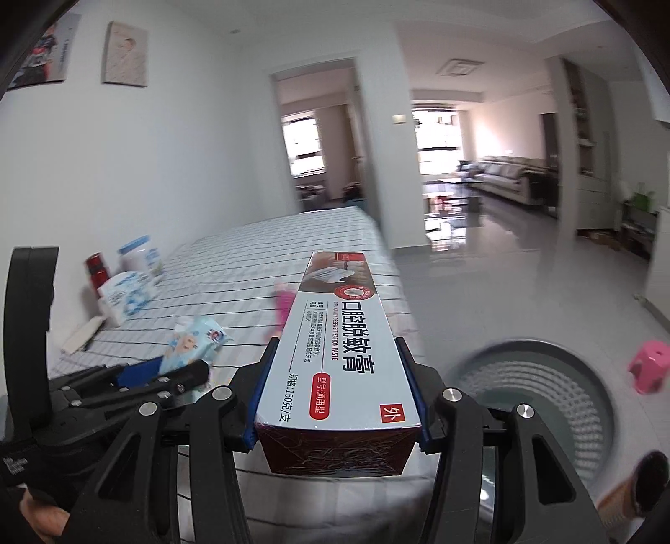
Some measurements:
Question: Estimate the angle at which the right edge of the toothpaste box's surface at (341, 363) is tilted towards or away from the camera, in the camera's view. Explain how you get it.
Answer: Normal (right, down, forward): [0.00, -0.94, -0.34]
Result: away by 1°

